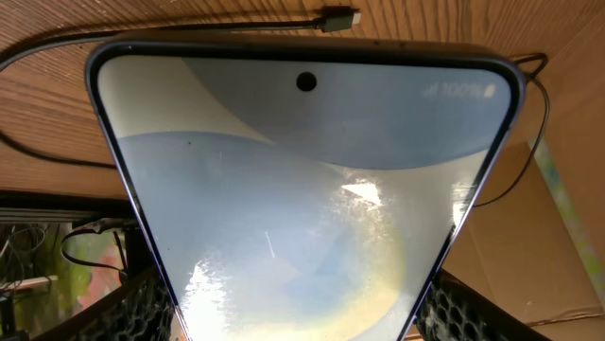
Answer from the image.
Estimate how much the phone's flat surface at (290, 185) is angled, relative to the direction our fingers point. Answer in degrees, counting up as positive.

-7

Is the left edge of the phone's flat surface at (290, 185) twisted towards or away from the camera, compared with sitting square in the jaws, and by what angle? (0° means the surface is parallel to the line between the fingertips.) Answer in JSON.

{"direction": "away", "degrees": 1}

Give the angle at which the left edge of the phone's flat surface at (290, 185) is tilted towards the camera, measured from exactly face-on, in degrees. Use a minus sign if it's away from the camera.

-3

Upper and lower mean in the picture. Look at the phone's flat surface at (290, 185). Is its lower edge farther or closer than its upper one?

farther

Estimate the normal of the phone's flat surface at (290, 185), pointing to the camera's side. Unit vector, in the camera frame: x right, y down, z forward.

(-0.02, 0.55, -0.83)

